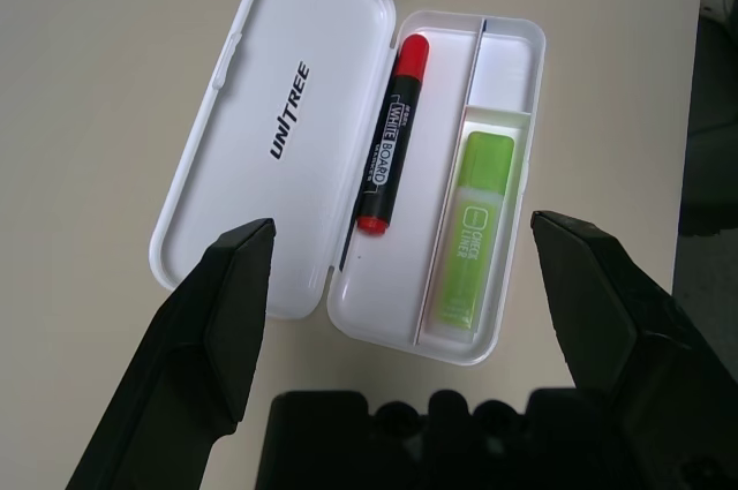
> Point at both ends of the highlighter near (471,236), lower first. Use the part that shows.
(451,337) and (492,134)
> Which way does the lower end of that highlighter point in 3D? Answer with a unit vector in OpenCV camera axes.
(-0.25, 0.95, -0.20)
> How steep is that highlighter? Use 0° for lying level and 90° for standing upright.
0 degrees
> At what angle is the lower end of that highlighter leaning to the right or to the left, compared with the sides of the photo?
11 degrees to the left
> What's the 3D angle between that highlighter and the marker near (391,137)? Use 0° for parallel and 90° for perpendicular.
1 degree
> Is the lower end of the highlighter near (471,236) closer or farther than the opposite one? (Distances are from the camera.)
closer
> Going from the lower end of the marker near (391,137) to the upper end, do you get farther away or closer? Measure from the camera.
farther away
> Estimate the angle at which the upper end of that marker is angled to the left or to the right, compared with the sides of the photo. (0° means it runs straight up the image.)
14 degrees to the right
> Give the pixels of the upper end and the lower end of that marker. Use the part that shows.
(418,34) and (367,233)
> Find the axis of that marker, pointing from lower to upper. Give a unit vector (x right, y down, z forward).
(0.24, -0.95, 0.22)
